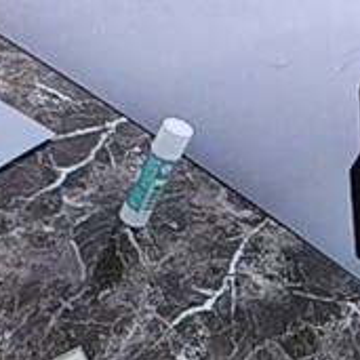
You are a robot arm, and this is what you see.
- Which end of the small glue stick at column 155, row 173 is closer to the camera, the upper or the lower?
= The upper end
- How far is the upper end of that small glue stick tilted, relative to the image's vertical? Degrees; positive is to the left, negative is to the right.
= -26
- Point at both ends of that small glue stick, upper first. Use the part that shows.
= column 183, row 120 and column 130, row 226
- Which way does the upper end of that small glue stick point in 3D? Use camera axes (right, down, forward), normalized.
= x=0.39, y=-0.78, z=-0.49
